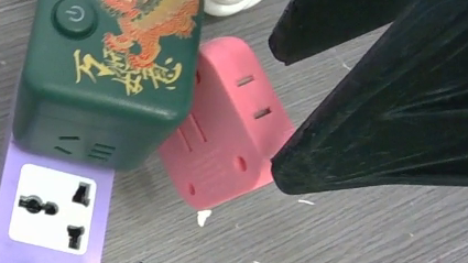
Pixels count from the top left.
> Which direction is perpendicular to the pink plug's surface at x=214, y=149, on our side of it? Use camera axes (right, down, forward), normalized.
(-0.71, 0.34, -0.62)
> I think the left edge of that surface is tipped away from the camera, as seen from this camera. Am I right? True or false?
True.
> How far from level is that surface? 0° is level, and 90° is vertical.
88 degrees.
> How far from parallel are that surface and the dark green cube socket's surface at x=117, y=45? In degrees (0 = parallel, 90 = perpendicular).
87 degrees.
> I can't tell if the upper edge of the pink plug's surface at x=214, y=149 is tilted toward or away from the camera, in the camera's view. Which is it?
Toward.
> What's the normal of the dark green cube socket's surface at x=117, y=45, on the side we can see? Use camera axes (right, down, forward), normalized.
(0.46, -0.35, -0.82)
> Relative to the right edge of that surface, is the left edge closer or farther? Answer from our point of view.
Closer.
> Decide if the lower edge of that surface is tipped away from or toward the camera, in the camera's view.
Toward.
